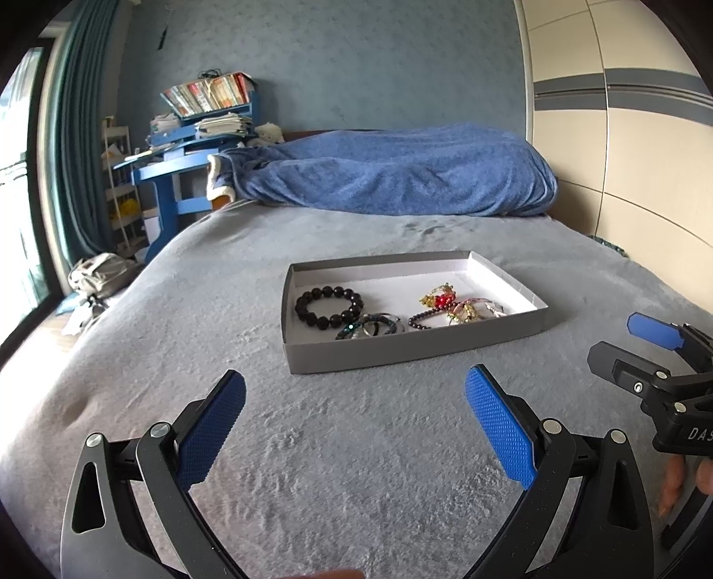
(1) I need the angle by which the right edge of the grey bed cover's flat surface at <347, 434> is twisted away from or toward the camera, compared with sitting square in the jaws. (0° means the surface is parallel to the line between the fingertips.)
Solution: 1 degree toward
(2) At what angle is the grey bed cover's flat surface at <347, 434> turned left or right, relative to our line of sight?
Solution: 2 degrees left
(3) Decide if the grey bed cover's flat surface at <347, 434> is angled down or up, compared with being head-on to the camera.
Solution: up
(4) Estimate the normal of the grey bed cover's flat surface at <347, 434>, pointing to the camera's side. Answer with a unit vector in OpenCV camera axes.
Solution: (0.00, -0.88, -0.47)
